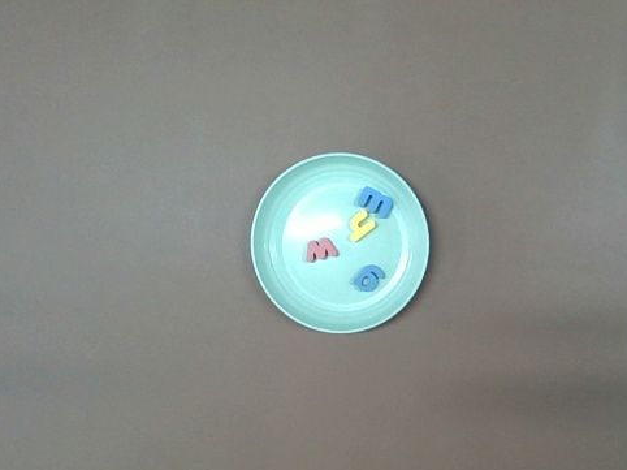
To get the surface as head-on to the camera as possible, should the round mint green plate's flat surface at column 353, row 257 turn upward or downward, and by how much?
0°
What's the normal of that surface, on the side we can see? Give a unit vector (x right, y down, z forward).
x=-0.20, y=-0.04, z=-0.98
